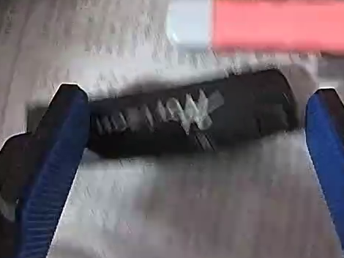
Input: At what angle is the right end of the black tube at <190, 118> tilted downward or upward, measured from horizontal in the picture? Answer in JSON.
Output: {"direction": "up", "degrees": 10}
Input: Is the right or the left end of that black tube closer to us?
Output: Right.
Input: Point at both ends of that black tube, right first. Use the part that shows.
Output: <295, 96> and <85, 135>
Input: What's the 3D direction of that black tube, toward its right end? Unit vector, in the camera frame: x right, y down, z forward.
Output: [0.97, -0.17, -0.19]
